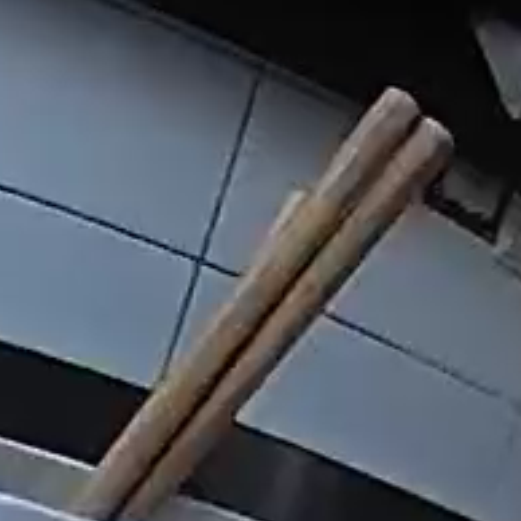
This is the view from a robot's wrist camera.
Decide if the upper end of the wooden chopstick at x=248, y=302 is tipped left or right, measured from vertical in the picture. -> Right
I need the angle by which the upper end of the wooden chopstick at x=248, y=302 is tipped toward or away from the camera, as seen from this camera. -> Toward by 5 deg
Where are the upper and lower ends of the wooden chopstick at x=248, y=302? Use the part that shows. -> x=407, y=93 and x=84, y=515
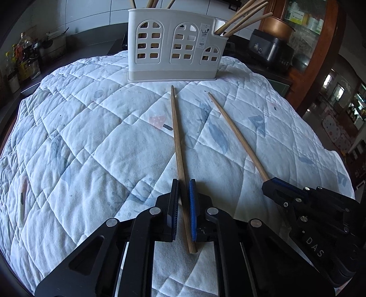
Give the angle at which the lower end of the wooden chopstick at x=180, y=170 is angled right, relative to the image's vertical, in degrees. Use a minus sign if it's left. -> 7
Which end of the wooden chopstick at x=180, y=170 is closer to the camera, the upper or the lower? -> Lower
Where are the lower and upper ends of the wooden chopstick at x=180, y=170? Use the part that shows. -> x=191, y=253 and x=171, y=85
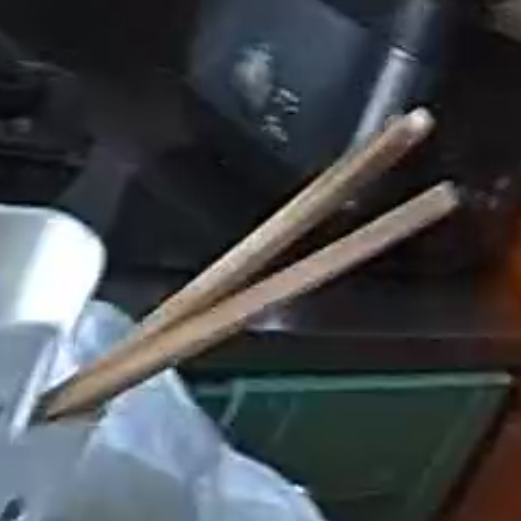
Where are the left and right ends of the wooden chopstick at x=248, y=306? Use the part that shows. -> x=31, y=416 and x=459, y=190
